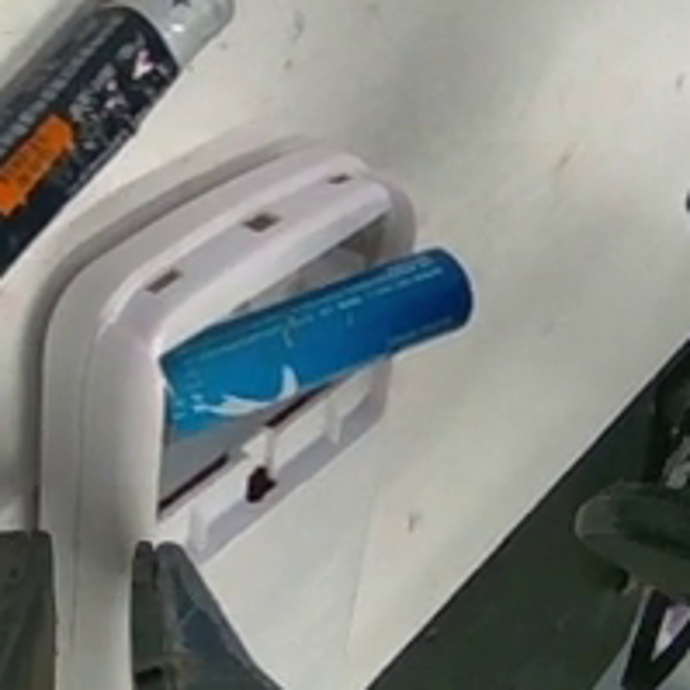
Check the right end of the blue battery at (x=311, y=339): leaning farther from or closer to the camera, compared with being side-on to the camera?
Farther

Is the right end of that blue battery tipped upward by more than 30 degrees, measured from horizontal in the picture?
No

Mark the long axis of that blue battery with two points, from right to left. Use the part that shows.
(x=467, y=277) and (x=158, y=400)

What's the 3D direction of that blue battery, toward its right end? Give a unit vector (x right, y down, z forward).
x=0.74, y=-0.30, z=0.60

